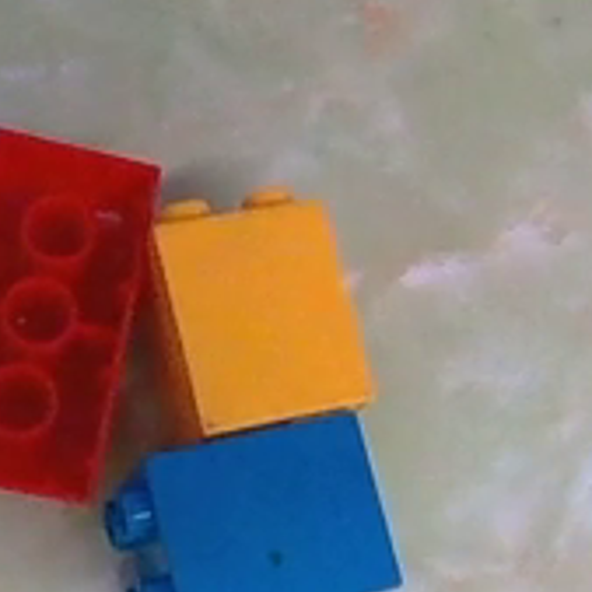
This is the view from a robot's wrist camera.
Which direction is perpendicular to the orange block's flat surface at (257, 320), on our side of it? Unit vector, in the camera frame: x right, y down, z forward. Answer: (0.24, -0.31, -0.92)
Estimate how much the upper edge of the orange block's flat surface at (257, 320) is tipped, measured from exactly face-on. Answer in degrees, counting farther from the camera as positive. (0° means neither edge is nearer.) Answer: 17
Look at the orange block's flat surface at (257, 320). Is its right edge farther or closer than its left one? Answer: farther
